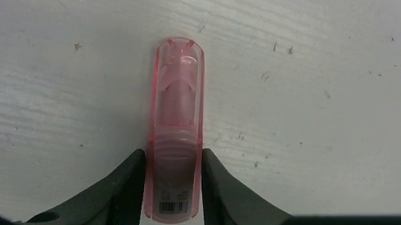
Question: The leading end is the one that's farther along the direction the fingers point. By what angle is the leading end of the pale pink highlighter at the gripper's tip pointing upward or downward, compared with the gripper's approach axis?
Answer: 45° up

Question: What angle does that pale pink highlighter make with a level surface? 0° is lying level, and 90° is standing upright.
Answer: 13°

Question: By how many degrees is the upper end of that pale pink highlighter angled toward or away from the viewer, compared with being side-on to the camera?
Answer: 5° toward

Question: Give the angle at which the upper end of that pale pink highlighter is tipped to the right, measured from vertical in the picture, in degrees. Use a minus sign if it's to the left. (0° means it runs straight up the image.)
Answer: 4

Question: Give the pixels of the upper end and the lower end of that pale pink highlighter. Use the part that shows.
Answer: [182, 37] and [169, 223]

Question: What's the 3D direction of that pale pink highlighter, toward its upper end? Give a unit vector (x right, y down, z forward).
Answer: x=0.07, y=-1.00, z=-0.02

